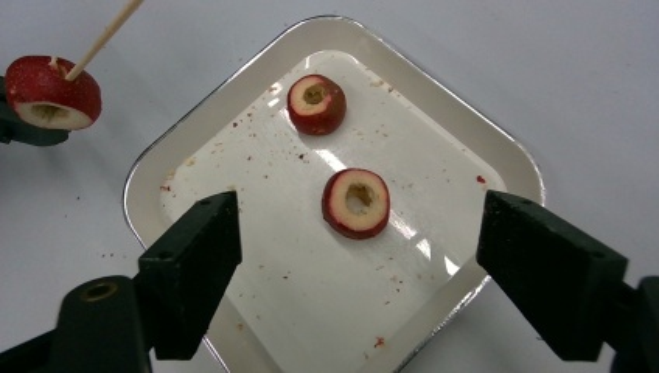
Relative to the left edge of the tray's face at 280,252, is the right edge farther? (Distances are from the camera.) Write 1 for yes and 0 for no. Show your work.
Normal (right, down, forward): x=-0.15, y=-0.29, z=-0.94
Result: 0
